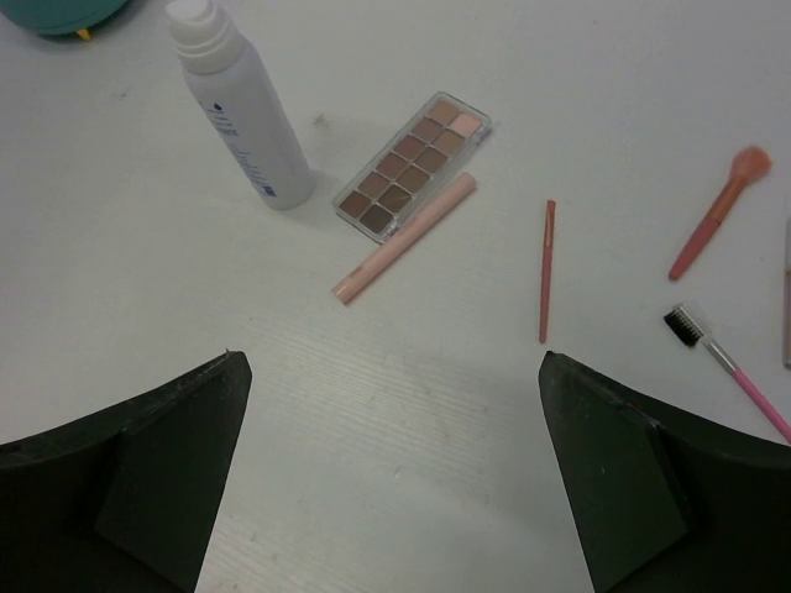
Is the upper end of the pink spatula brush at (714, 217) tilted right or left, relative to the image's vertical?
right
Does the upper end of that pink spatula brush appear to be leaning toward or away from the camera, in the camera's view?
away
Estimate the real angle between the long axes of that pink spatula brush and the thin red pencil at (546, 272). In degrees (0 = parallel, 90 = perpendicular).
30 deg
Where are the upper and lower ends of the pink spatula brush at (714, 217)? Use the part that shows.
(762, 148) and (671, 279)
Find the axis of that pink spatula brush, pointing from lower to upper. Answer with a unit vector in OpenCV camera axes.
[0.63, -0.76, 0.18]
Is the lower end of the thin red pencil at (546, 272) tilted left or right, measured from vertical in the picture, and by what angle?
left by 3 deg
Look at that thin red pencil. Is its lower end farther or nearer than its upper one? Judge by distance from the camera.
nearer
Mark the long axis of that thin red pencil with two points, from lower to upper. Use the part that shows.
(542, 342) and (550, 200)
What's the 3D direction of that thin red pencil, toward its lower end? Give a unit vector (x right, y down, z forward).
[-0.16, 0.93, -0.33]
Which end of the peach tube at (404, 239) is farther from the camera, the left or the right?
right
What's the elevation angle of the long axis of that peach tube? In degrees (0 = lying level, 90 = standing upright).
0 deg
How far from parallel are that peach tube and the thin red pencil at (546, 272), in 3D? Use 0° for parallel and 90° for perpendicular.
37 deg
